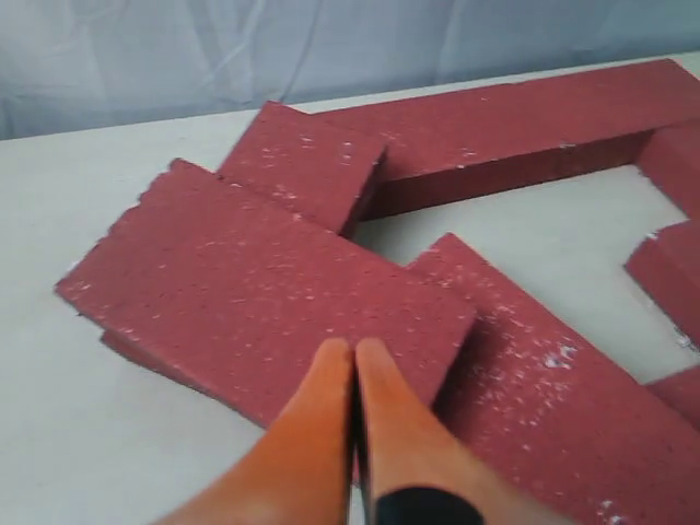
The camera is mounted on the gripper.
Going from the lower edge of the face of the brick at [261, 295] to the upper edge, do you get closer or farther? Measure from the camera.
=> Farther
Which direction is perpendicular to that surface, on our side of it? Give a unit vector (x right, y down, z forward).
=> [0.00, -0.44, -0.90]
